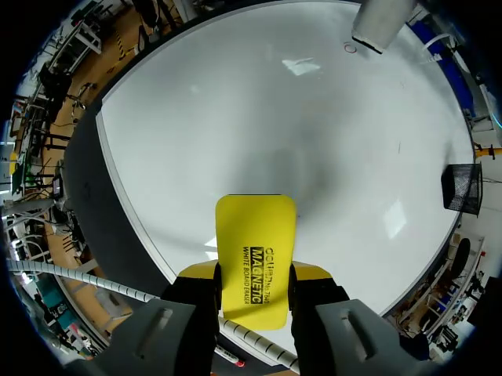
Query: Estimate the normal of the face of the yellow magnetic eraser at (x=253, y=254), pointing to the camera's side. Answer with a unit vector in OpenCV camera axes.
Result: x=-0.01, y=-0.03, z=-1.00
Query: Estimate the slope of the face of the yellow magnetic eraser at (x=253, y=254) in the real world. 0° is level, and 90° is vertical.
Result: 4 degrees
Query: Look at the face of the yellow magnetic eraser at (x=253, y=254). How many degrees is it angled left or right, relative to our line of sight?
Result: 0 degrees
